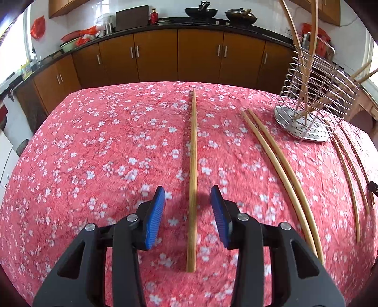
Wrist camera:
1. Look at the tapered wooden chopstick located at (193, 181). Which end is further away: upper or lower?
Upper.
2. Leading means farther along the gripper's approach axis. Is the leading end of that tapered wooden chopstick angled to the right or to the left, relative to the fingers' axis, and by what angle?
2 degrees right.
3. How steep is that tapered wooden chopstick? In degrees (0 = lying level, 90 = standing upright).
0 degrees.
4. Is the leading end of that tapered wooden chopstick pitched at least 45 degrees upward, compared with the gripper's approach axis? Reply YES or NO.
NO
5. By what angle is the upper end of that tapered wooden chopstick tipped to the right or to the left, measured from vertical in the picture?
1 degree right.
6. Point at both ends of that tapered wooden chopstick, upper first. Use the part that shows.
(194, 88) and (190, 272)
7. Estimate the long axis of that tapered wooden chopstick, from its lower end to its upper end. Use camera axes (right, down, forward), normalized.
x=0.03, y=-0.78, z=0.62
